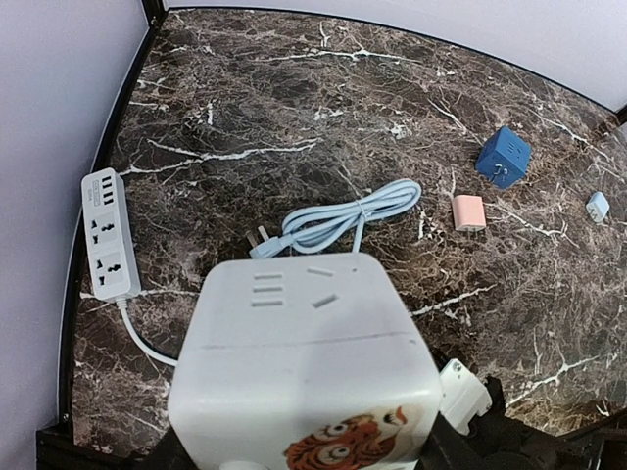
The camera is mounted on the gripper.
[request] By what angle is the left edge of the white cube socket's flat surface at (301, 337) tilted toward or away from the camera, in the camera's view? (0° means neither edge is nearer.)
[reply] 3 degrees away.
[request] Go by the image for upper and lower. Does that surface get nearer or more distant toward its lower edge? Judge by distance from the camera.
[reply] Nearer.
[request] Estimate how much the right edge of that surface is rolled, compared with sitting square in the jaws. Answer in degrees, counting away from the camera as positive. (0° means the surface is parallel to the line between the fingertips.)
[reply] -1
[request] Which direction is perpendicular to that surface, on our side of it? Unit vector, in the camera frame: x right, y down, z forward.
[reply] (-0.02, -0.90, -0.43)
